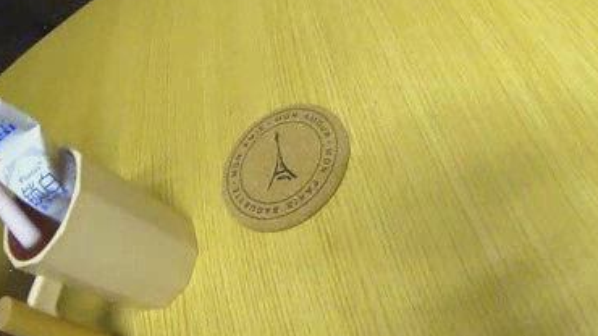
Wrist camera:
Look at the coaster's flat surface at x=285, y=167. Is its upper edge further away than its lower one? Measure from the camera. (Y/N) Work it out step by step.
Normal (right, down, forward): (-0.49, -0.45, -0.74)
Result: Y
